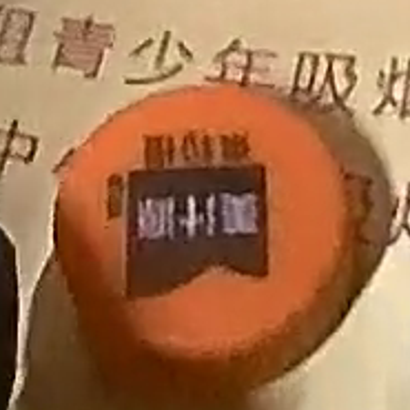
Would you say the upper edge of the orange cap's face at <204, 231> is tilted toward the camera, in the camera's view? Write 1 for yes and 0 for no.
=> 0
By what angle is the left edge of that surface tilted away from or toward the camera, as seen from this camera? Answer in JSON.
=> {"direction": "away", "degrees": 6}
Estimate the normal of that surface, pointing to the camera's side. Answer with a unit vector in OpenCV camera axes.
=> [-0.10, -0.38, -0.92]
